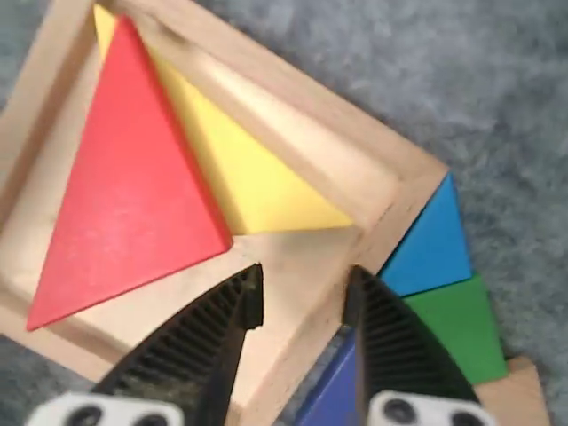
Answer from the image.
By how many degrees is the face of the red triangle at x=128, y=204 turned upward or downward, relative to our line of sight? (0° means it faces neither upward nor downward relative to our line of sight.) 11 deg downward
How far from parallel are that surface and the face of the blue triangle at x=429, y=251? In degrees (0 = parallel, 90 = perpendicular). 2 deg
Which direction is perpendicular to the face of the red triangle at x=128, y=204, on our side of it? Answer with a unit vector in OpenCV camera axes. (-0.02, 0.20, -0.98)
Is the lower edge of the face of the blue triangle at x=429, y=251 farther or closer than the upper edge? Farther
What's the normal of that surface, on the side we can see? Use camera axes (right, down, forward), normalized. (-0.05, 0.21, -0.98)
